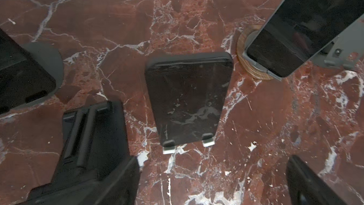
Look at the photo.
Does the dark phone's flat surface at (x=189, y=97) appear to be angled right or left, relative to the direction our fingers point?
Right.

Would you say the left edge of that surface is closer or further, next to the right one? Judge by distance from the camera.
Closer.

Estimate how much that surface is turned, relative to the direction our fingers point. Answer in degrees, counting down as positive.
21

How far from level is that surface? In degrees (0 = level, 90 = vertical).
64 degrees.

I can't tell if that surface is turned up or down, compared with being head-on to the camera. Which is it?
Down.

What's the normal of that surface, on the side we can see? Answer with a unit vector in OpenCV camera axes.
(0.13, 0.84, -0.53)

